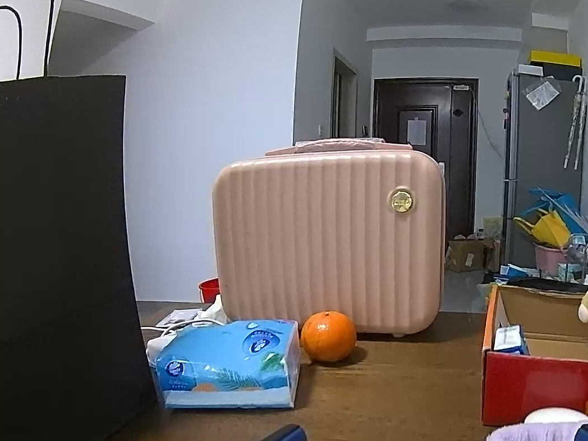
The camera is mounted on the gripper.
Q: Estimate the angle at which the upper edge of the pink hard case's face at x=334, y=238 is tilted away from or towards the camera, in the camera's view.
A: 8° towards the camera
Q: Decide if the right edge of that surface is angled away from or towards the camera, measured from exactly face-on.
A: Towards the camera
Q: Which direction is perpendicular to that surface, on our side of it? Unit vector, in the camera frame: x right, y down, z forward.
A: x=-0.35, y=0.10, z=-0.93
